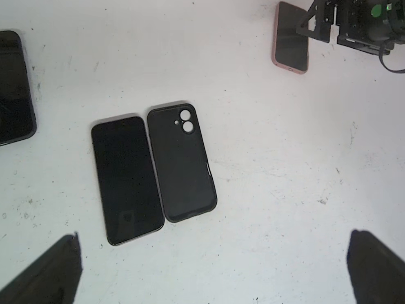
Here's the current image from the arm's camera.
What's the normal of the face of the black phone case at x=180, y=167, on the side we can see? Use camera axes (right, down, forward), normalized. x=0.28, y=-0.24, z=-0.93
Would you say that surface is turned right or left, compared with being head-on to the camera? right
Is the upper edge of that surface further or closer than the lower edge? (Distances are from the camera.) further
